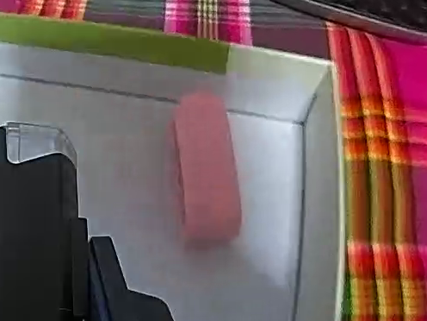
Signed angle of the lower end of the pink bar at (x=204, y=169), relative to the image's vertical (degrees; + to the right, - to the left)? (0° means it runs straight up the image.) 6
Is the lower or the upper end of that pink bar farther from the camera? The upper end.
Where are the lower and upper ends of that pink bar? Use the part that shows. (x=211, y=249) and (x=195, y=90)
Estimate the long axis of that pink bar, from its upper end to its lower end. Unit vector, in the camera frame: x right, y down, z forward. x=0.11, y=0.94, z=-0.32
